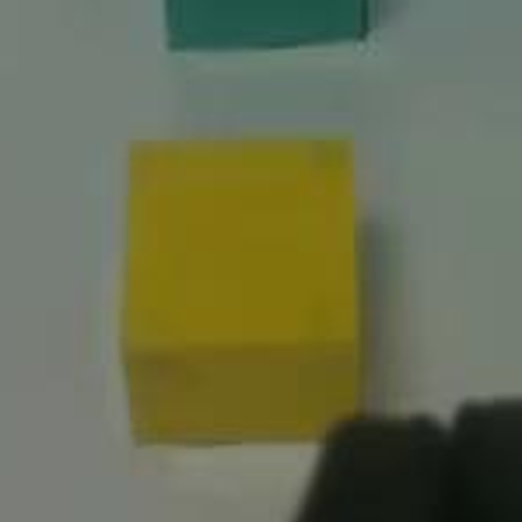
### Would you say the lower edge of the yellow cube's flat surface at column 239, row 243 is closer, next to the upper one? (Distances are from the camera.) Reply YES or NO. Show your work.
Normal (right, down, forward): (0.01, -0.47, -0.88)
Result: YES

